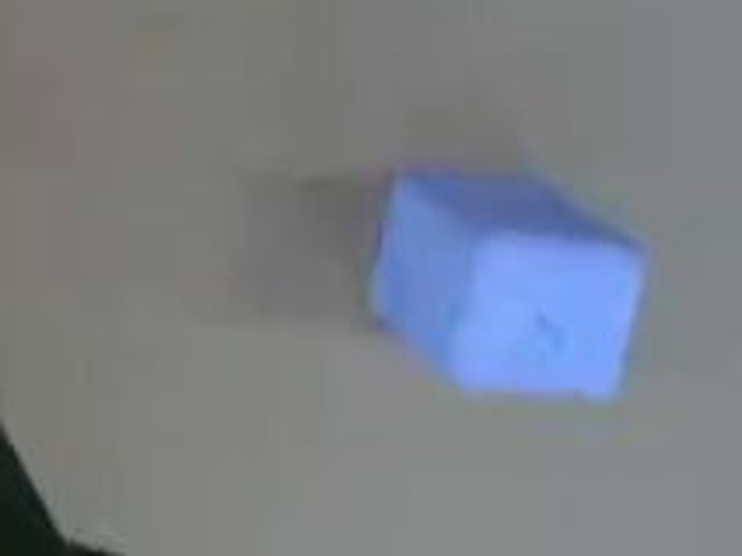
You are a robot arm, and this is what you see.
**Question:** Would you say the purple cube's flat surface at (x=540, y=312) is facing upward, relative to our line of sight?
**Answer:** No.

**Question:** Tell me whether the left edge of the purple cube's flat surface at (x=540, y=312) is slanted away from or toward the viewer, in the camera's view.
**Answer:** Toward.

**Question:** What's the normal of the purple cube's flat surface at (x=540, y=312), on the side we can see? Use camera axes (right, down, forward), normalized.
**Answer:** x=0.43, y=0.40, z=-0.81

